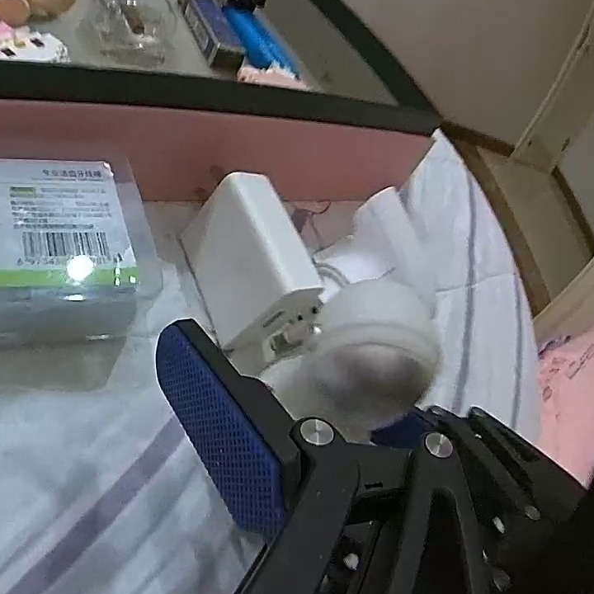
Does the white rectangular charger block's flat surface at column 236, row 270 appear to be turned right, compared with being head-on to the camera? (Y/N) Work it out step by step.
Normal (right, down, forward): x=-0.62, y=0.06, z=-0.79
Result: N
